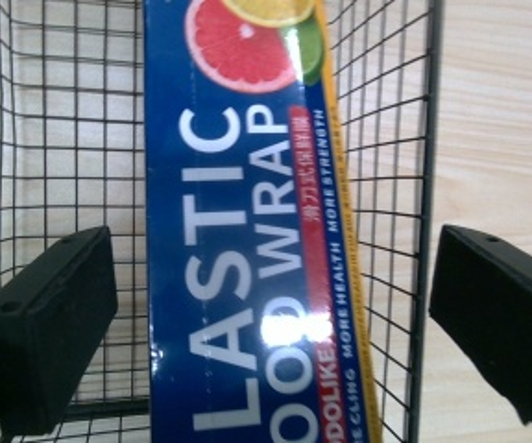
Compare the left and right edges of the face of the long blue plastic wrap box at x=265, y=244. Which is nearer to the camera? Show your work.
Normal (right, down, forward): (0.24, -0.20, -0.95)
Result: Left
